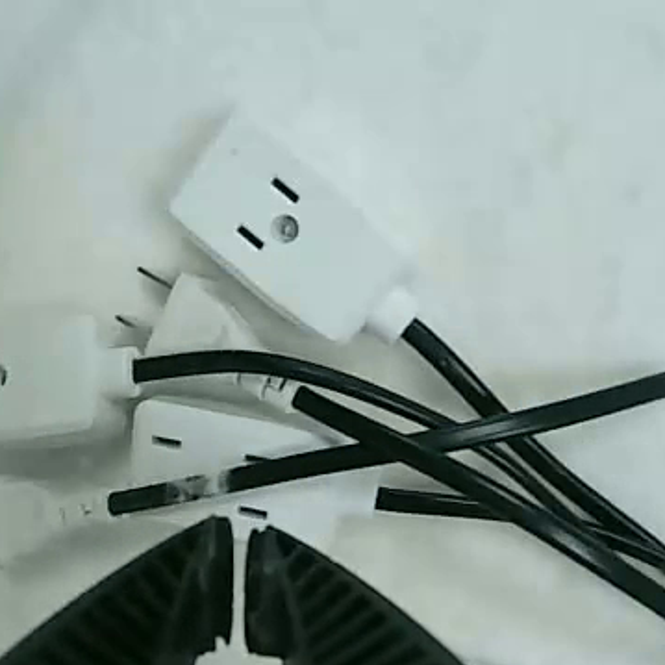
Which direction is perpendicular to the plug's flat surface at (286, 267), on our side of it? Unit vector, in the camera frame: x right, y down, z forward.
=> (-0.13, 0.05, -0.99)
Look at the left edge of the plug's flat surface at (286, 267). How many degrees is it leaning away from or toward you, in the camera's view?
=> 11 degrees away
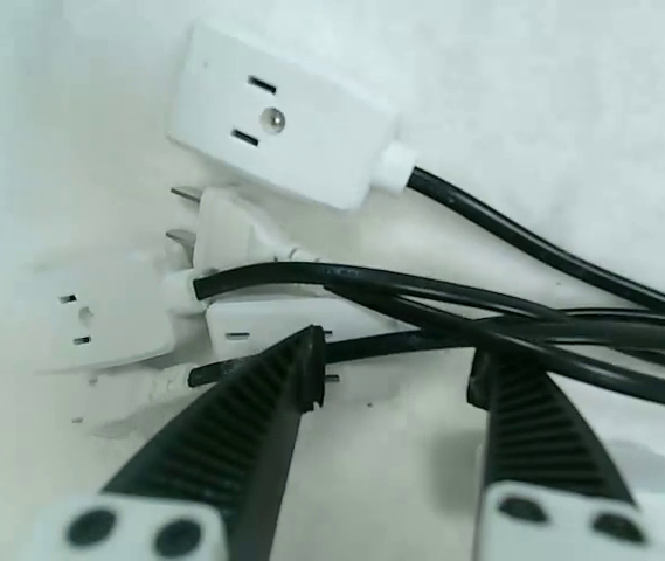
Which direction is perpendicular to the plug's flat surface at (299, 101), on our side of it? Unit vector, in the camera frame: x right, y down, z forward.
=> (-0.23, 0.29, -0.93)
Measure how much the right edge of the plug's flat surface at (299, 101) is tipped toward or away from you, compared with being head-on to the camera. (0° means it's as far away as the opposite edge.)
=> 17 degrees toward
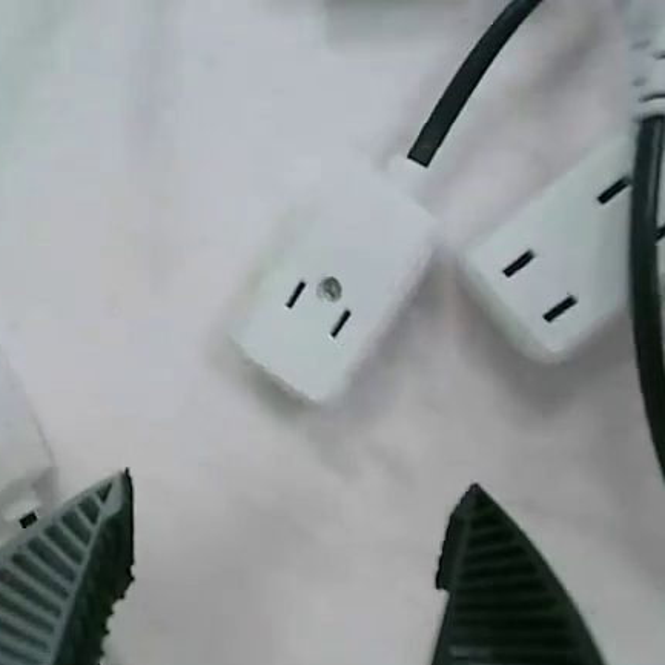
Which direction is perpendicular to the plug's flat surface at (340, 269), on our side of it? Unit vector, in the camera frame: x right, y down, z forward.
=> (-0.16, 0.01, -0.99)
